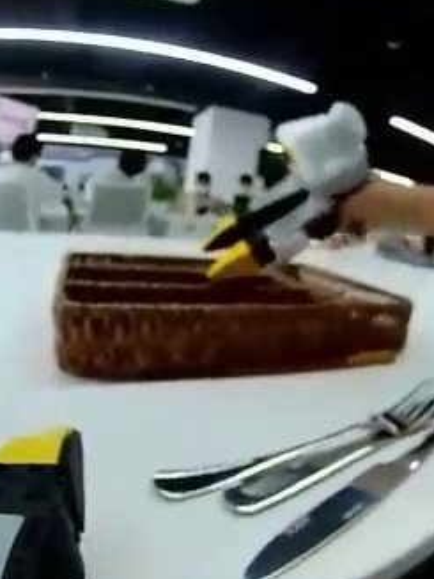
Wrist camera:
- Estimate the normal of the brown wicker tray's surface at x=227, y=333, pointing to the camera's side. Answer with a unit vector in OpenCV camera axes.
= [0.36, 0.16, -0.92]
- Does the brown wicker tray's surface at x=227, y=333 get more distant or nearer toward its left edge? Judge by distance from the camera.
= nearer
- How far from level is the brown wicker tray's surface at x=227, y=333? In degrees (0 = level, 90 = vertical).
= 86 deg
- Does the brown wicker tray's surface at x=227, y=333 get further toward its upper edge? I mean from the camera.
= no
